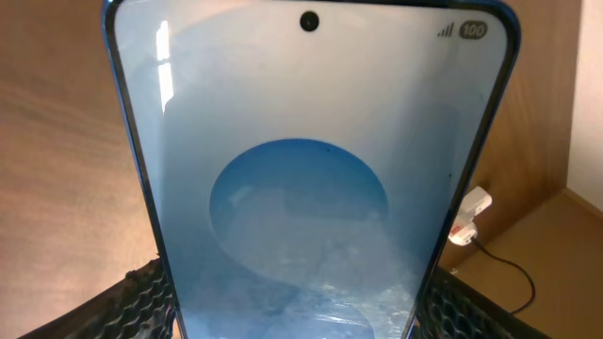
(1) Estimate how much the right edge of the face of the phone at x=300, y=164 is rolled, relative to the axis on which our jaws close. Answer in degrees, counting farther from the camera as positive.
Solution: 0
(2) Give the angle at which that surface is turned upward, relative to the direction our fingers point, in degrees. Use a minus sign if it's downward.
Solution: -1
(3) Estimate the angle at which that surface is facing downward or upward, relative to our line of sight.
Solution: 26 degrees downward
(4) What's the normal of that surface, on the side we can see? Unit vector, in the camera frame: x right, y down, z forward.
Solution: x=-0.01, y=0.46, z=-0.89
